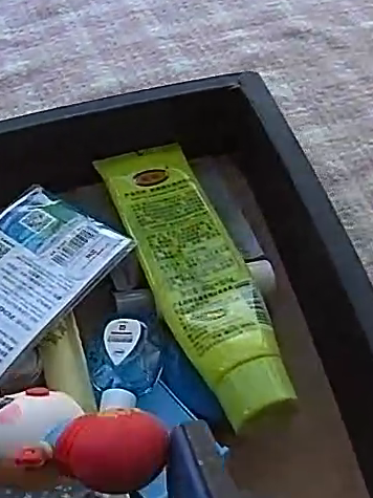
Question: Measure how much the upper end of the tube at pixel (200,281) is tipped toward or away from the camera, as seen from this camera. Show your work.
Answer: Ends: upper (135,142); lower (261,421)
Axis, lower to upper (right, down, forward): x=-0.33, y=-0.70, z=0.64
Result: away by 39 degrees

